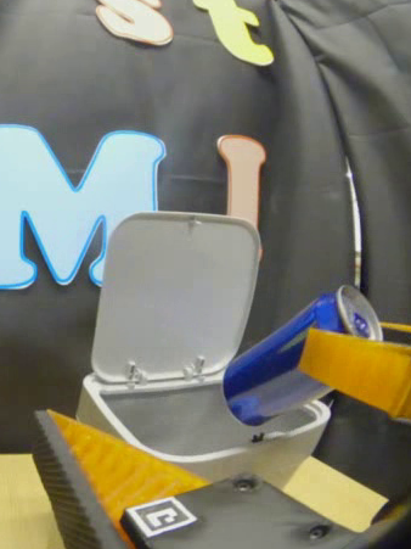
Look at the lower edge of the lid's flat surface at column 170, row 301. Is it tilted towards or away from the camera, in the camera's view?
away
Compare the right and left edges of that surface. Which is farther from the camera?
right
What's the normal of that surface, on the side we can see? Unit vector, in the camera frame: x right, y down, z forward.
(0.55, 0.14, -0.82)
